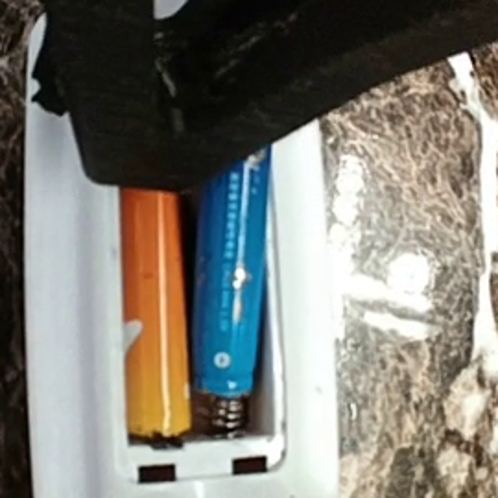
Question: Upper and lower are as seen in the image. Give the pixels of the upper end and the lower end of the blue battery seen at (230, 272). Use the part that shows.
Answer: (242, 147) and (217, 397)

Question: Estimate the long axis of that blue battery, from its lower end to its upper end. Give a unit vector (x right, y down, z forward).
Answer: (0.09, -0.99, 0.11)

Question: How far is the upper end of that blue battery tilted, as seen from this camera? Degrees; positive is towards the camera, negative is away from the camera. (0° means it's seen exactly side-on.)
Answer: -4

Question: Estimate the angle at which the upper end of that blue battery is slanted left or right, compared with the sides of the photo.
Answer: 6 degrees right

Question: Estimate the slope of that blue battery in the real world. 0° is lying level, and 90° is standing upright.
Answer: 5 degrees

